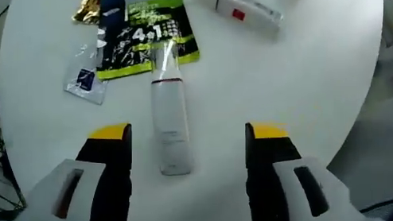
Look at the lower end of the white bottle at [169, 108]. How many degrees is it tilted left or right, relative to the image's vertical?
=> 5 deg right.
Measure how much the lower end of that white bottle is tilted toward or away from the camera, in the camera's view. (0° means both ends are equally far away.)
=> 8 deg toward the camera.
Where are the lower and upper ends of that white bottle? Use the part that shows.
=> [176, 174] and [164, 41]
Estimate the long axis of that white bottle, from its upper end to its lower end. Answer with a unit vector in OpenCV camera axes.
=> [0.12, 0.99, -0.10]
